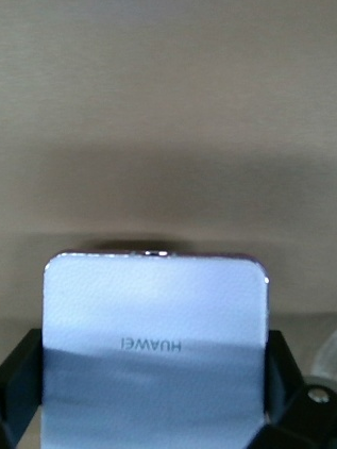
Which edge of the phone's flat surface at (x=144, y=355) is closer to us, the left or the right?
right
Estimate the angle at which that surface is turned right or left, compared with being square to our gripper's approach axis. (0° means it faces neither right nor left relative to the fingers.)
left by 3 degrees
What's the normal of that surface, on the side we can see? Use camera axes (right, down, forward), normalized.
x=-0.08, y=0.00, z=-1.00
